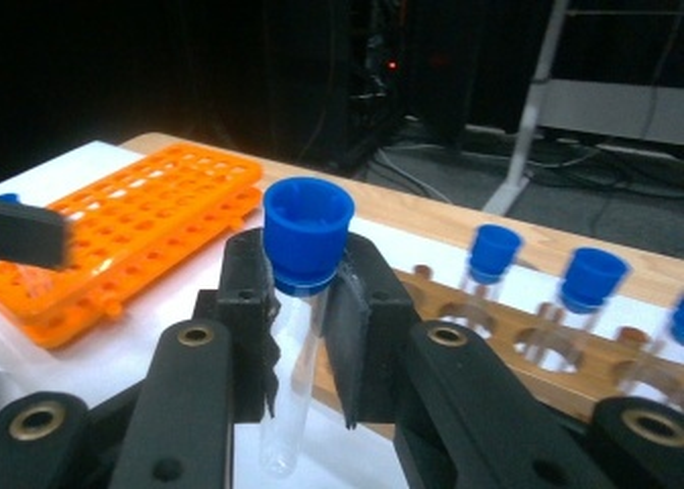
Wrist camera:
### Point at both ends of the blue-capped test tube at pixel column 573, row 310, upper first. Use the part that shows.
column 607, row 252 and column 541, row 366

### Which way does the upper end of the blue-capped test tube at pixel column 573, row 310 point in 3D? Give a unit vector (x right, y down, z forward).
x=0.12, y=-0.82, z=-0.57

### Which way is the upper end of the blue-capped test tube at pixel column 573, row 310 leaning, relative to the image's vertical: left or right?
Right.

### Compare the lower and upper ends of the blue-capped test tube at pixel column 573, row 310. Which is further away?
Lower.

